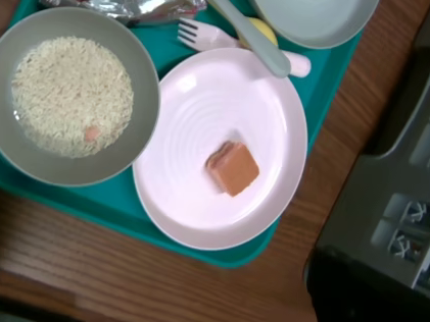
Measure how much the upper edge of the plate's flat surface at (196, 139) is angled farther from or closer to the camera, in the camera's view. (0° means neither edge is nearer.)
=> closer to the camera by 8°
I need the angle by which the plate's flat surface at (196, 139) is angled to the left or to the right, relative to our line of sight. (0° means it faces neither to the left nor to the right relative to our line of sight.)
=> to the right by 29°
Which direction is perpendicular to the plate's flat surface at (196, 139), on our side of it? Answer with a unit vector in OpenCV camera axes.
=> (0.52, 0.19, -0.83)
